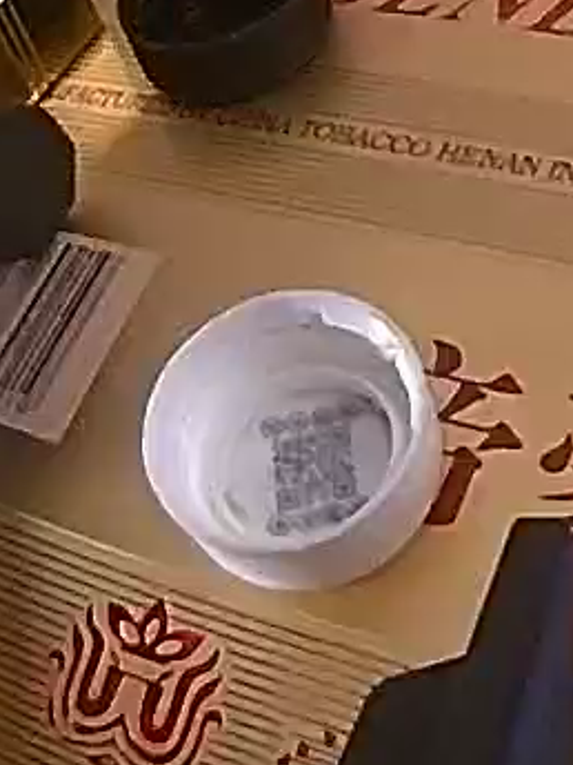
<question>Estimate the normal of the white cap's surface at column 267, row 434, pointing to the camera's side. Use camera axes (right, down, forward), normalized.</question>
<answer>x=0.08, y=-0.07, z=-0.99</answer>
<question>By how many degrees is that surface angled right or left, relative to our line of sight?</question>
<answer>4° right</answer>
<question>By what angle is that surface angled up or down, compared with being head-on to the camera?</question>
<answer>2° up</answer>
